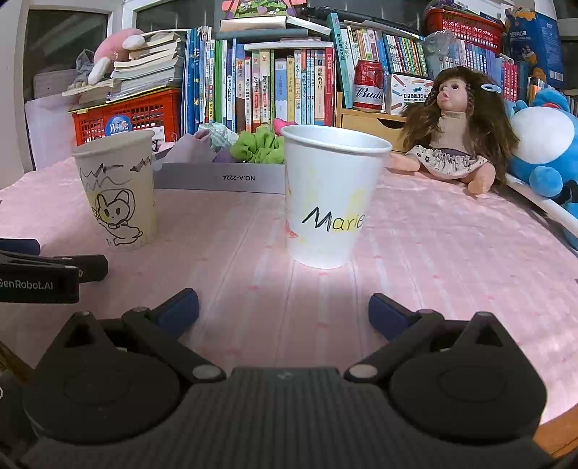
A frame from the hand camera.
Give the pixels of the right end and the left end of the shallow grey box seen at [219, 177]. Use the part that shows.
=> [285, 179] and [153, 176]
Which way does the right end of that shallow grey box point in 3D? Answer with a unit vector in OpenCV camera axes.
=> [0.99, 0.08, -0.11]
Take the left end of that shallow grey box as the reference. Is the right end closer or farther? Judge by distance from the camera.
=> Closer
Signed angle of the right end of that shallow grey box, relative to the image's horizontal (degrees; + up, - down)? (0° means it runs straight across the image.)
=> -1
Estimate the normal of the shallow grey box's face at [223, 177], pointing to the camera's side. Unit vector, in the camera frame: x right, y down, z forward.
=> [-0.13, 0.47, -0.87]
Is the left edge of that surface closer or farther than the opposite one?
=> Farther
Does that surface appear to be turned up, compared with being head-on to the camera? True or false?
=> False
